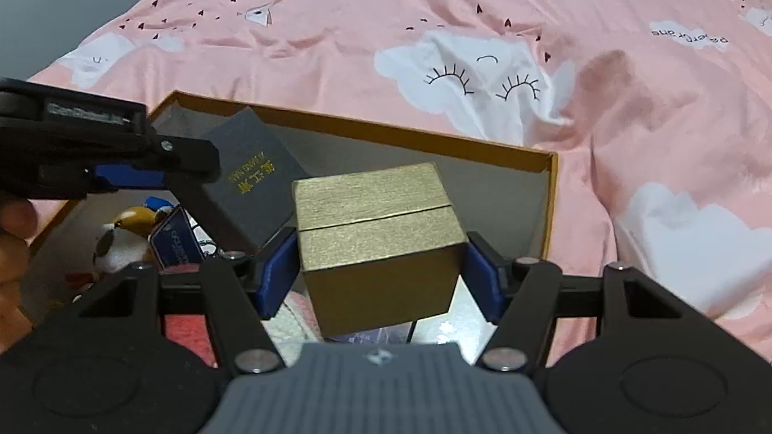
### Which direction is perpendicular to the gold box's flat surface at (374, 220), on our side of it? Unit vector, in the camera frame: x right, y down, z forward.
x=-0.02, y=-0.61, z=-0.79

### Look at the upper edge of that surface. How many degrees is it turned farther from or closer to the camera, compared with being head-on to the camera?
Farther by 37°.

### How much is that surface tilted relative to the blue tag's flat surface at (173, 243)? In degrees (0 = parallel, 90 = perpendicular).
79°.

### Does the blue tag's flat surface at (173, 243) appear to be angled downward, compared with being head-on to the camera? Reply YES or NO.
YES

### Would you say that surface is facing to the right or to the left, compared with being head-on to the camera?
Right.

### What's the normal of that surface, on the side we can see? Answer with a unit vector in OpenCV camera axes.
x=0.94, y=0.09, z=-0.32

